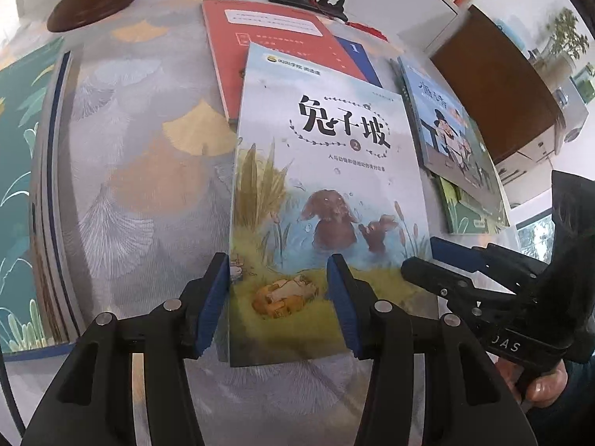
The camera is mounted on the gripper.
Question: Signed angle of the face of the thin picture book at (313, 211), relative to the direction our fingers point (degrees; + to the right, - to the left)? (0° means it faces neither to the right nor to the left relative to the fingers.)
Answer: 23

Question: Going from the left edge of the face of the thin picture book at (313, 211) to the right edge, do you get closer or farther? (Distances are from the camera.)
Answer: farther

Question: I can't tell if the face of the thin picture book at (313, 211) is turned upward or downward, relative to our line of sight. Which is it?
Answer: upward

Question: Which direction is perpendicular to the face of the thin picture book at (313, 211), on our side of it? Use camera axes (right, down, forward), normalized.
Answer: [0.41, -0.23, -0.88]

